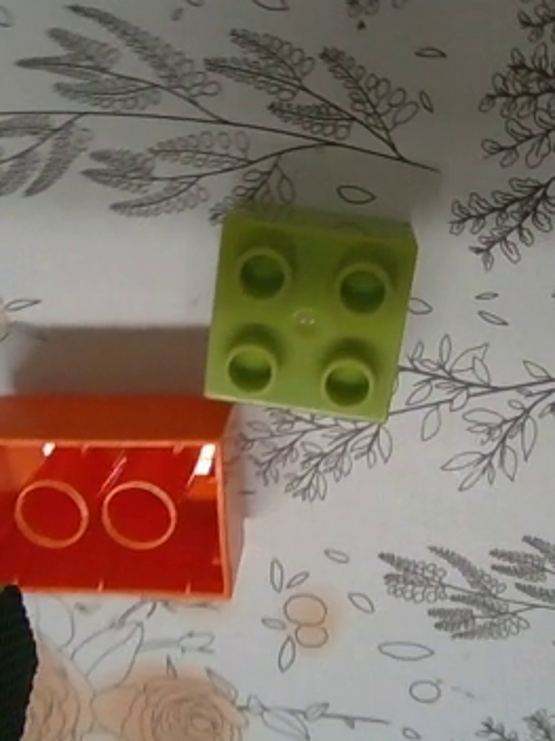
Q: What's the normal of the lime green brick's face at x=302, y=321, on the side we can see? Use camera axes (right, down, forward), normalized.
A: (-0.11, 0.33, -0.94)
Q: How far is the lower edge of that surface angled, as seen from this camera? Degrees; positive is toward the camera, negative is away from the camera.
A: -16
